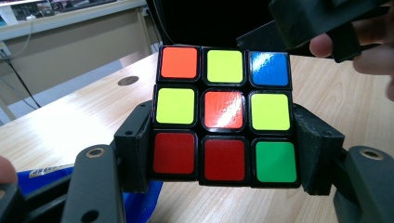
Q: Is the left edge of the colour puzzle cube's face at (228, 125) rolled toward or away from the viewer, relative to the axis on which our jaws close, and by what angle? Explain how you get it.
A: Normal (right, down, forward): (-0.04, -0.24, -0.97)
Line between the fingertips: (1.00, 0.00, 0.00)
Result: Away from the viewer by 2°.
